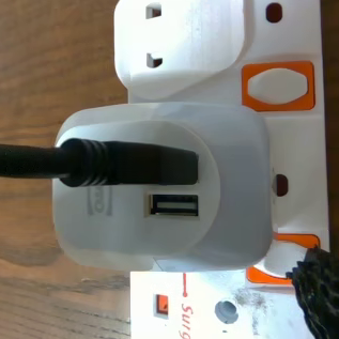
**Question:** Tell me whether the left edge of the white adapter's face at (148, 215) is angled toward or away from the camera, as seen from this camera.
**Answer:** Away.

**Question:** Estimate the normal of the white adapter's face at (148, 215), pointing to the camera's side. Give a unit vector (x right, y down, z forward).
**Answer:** [-0.34, 0.05, -0.94]

